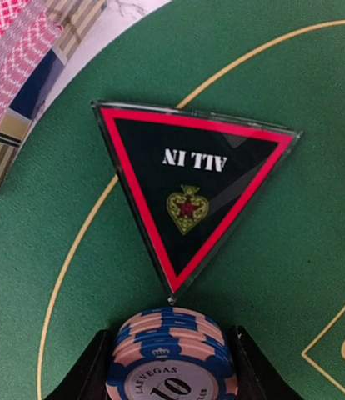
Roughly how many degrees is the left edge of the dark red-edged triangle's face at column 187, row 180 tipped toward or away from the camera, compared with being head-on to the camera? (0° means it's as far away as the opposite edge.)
3 deg toward the camera.
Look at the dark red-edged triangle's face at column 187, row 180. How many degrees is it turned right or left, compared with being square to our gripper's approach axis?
1 deg left.
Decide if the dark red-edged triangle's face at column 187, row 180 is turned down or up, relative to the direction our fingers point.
Up.
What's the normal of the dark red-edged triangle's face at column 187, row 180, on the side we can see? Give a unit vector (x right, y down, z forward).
(0.00, 0.01, -1.00)
